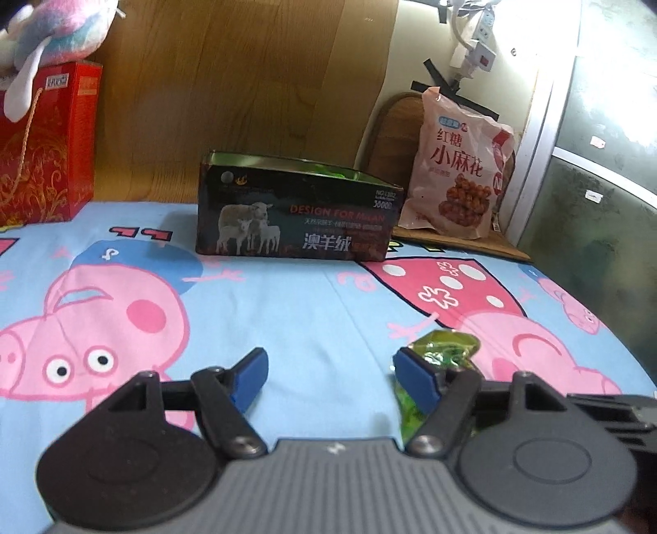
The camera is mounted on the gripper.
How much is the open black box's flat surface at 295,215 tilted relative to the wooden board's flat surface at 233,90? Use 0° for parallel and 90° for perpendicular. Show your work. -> Normal (right, down, forward): [0.32, 0.45, -0.83]
Other normal: [0.26, 0.55, -0.79]
Result: 7 degrees
